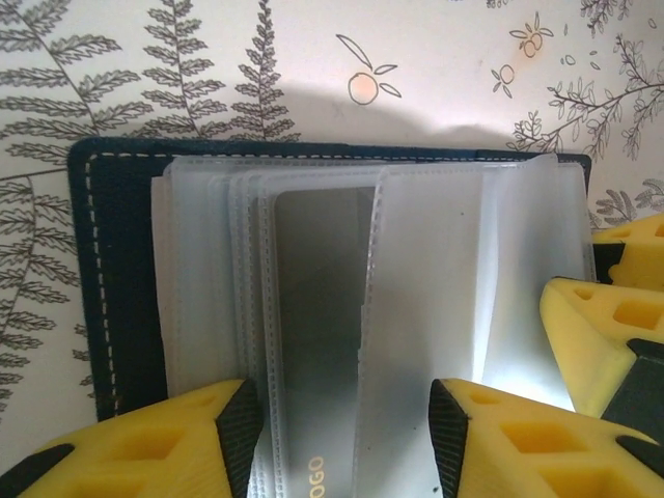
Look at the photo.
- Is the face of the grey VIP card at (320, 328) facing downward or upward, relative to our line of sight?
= downward
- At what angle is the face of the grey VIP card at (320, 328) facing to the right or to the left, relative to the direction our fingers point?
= 29 degrees to the right
